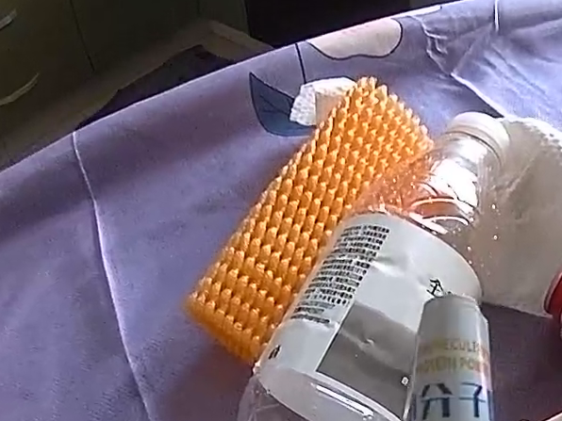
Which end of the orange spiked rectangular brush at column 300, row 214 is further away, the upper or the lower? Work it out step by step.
Ends: lower column 212, row 339; upper column 394, row 94
Axis, upper to lower (right, down, forward): x=-0.56, y=0.74, z=-0.38
Result: upper
